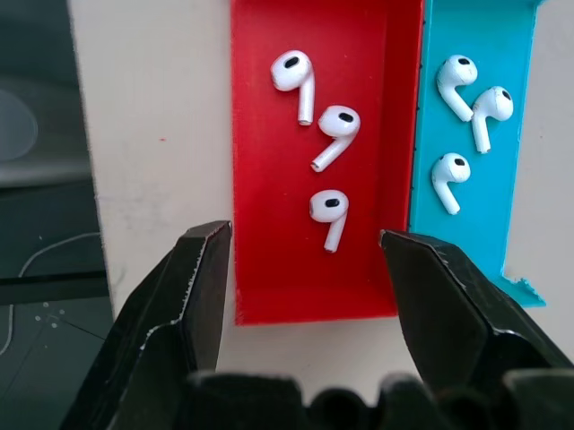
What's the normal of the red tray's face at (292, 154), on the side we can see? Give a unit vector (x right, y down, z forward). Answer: [0.15, 0.20, -0.97]
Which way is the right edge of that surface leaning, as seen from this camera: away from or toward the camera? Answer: away
